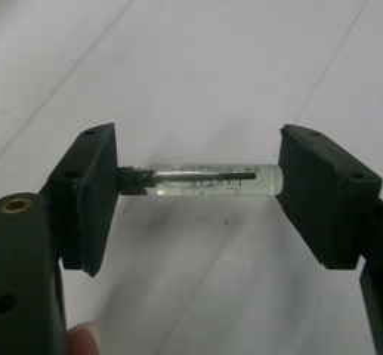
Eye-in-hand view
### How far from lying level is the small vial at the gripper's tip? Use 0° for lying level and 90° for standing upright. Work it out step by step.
Ends: right [283, 181]; left [147, 180]
Axis, left to right (right, down, forward): x=1.00, y=0.01, z=0.06
Up: x=0.05, y=-0.29, z=-0.95
Result: 1 deg.

